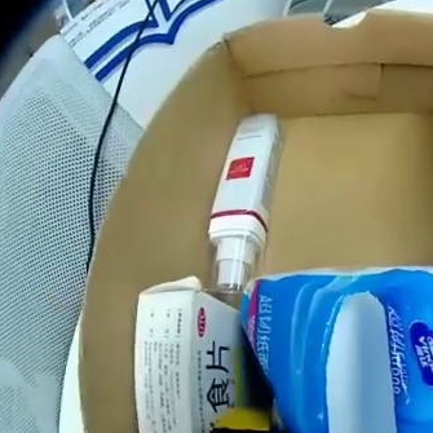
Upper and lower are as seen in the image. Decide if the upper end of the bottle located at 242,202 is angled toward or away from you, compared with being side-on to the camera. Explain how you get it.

Ends: upper 263,113; lower 231,293
Axis, lower to upper (right, down, forward): [0.15, -0.90, 0.41]
Result: Away.

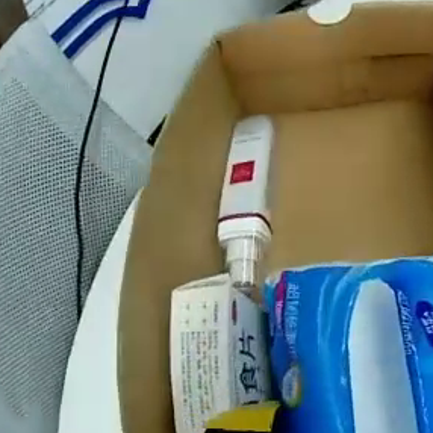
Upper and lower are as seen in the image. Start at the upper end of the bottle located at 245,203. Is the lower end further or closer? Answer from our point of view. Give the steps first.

Ends: lower 241,292; upper 258,115
Axis, upper to lower (right, down, forward): [-0.09, 0.90, -0.43]
Result: Closer.

